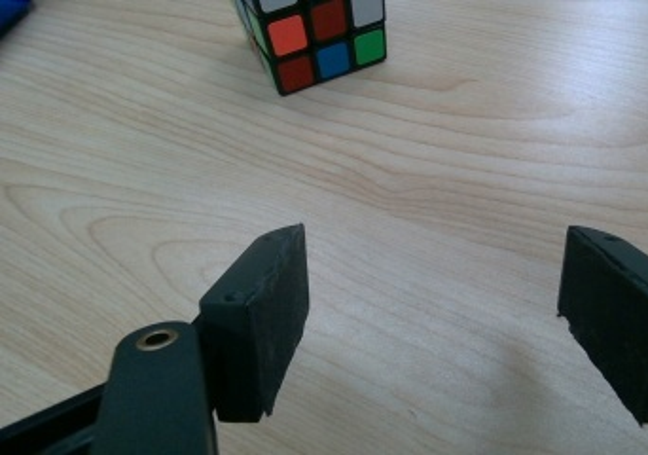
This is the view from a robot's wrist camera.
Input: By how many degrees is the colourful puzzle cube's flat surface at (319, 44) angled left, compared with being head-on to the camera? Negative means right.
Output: -23
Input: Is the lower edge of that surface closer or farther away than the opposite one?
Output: Farther away
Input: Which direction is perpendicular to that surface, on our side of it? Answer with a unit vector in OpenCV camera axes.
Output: (0.38, 0.72, -0.58)
